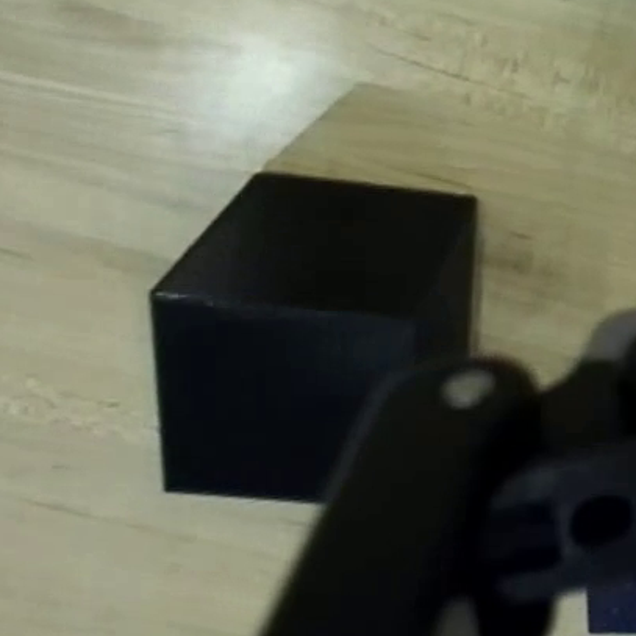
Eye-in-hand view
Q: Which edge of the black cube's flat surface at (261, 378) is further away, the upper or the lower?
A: the lower edge
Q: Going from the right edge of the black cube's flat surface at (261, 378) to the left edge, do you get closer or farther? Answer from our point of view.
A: farther
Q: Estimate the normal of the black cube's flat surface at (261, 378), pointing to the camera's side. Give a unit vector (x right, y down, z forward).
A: x=-0.32, y=0.52, z=-0.79
